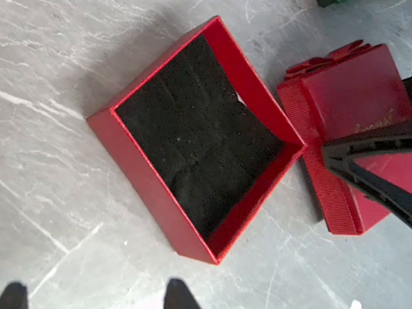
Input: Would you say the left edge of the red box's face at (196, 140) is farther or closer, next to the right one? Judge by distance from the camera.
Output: Closer.
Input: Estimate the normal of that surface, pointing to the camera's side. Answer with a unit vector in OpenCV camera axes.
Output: (0.54, -0.01, -0.84)
